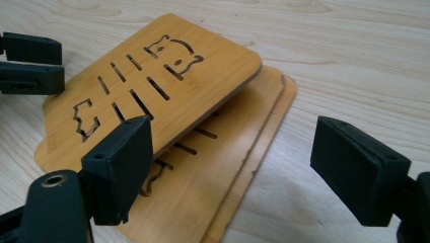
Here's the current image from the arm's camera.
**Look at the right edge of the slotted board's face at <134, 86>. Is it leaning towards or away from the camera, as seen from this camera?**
towards the camera

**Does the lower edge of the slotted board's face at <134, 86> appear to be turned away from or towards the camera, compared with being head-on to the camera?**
towards the camera

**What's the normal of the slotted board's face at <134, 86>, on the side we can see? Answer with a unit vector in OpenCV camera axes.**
[-0.27, -0.51, -0.82]

